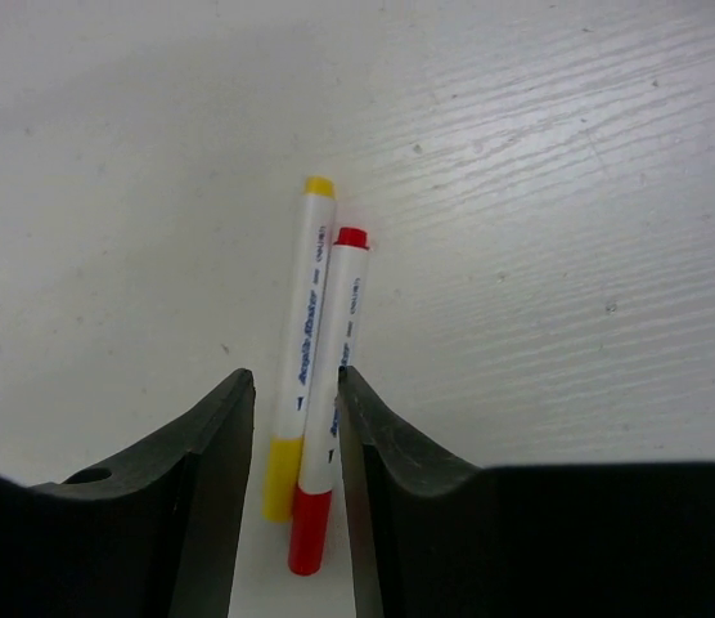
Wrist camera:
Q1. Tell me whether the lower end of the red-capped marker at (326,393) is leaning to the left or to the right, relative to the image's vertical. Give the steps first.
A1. Ends: lower (298,574); upper (352,227)
Result: Left

